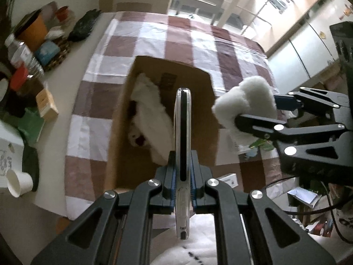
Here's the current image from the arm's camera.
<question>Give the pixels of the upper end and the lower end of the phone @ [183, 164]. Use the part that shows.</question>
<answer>[183, 88] and [183, 239]</answer>
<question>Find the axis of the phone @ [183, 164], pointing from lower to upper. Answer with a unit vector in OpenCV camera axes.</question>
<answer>(0.00, -1.00, -0.05)</answer>
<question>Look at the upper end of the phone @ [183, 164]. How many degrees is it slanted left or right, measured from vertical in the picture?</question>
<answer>0 degrees</answer>
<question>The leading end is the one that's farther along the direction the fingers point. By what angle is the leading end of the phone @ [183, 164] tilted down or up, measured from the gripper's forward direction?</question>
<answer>Up by 72 degrees</answer>
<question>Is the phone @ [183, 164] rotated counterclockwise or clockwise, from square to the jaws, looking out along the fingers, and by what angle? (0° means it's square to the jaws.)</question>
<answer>Counterclockwise by 1 degree</answer>
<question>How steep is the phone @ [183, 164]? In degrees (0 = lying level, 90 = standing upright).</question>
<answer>16 degrees</answer>
